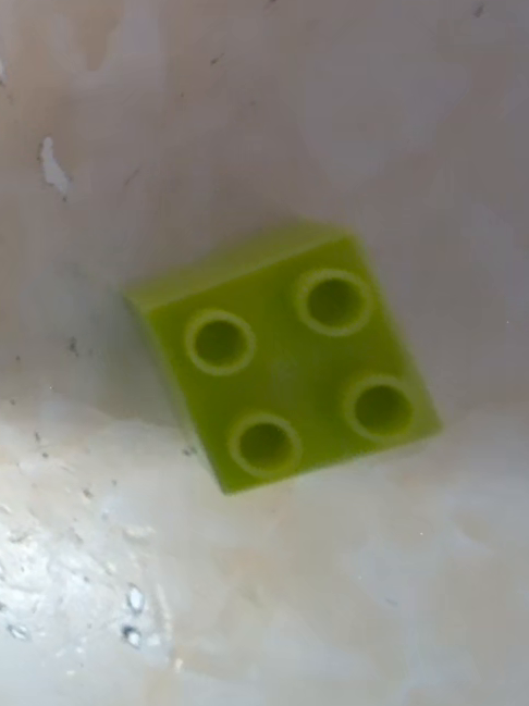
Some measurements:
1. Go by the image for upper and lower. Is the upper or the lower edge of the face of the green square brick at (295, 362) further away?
The lower edge.
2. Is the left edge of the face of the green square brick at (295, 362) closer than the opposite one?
Yes.
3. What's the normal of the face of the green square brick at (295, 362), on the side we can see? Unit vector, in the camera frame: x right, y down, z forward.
x=0.27, y=0.16, z=-0.95
